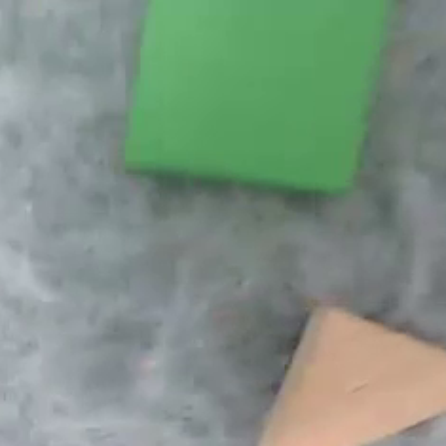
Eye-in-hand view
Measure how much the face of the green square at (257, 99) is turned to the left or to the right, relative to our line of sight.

10 degrees right.

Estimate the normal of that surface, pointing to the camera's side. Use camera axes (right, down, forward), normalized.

[0.15, 0.11, -0.98]

